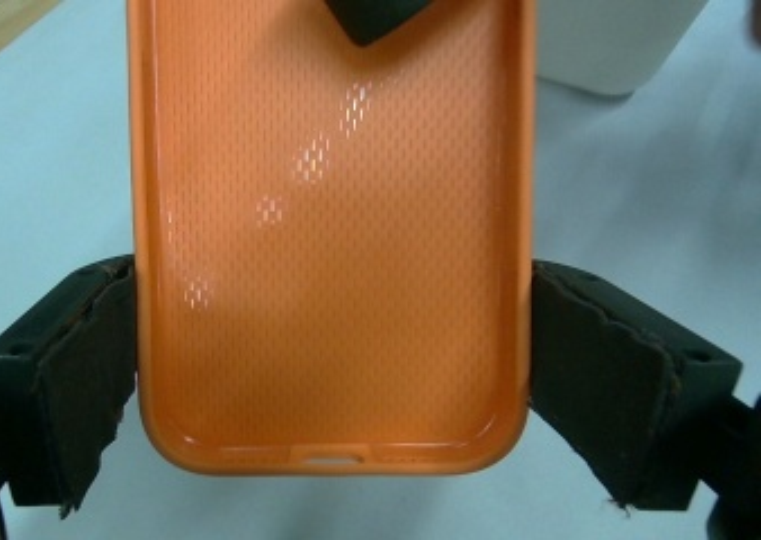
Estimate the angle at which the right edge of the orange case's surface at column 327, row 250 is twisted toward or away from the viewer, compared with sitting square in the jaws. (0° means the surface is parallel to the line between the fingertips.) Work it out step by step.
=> Normal (right, down, forward): x=0.14, y=-0.02, z=-0.99
Line between the fingertips: x=0.98, y=0.00, z=0.19
Result: Toward by 3°
